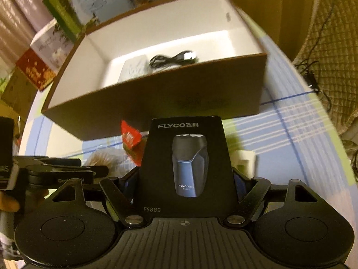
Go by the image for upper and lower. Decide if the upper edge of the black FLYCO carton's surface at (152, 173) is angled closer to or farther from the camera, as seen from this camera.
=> Farther
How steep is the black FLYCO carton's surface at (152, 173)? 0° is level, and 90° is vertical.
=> 18 degrees
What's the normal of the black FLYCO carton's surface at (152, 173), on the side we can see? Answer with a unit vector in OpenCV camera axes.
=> x=-0.10, y=-0.65, z=-0.75
